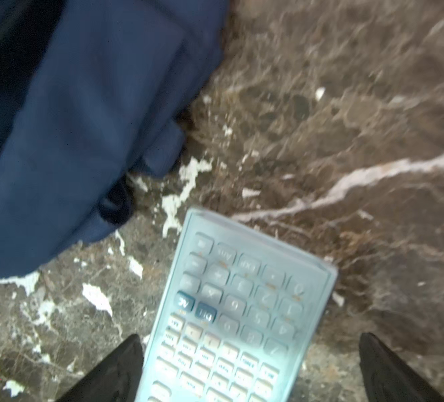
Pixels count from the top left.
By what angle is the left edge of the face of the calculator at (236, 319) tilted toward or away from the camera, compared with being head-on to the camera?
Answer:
Away from the camera by 19 degrees
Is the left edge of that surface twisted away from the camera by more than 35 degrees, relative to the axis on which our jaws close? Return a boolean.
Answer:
False
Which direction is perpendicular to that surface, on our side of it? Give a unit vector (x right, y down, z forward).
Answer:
[-0.35, 0.07, -0.93]
